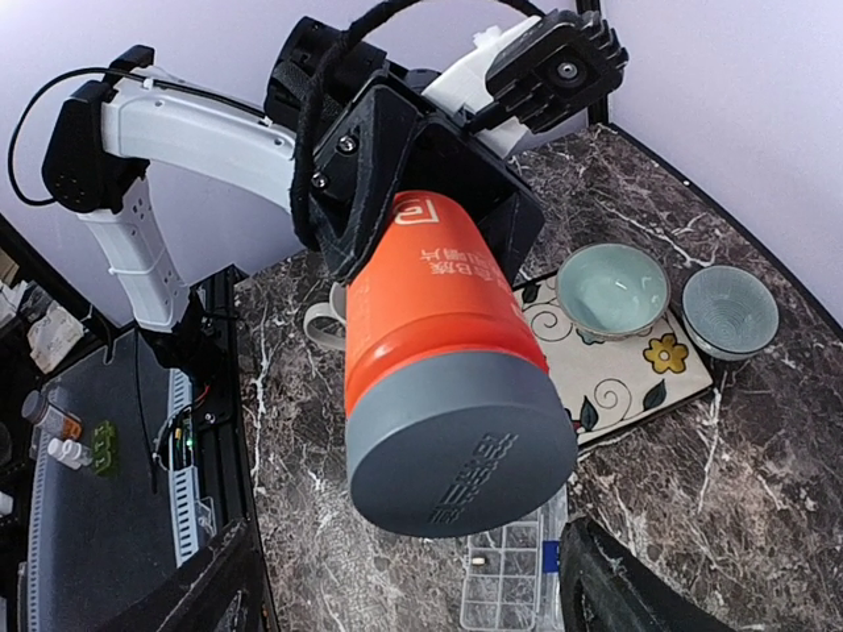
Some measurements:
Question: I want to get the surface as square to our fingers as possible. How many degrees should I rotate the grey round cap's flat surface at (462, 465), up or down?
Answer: Turn it up by 7°

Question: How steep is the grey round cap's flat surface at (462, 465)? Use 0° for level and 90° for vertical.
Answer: 73°

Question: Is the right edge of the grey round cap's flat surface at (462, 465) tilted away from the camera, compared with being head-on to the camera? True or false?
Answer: True

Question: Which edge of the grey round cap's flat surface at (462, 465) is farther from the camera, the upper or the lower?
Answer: Lower

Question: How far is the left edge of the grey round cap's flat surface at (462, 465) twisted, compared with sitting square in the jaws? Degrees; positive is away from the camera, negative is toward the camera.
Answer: -6

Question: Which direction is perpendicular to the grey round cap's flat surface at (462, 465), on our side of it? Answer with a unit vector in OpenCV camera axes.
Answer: [0.12, 0.54, -0.84]

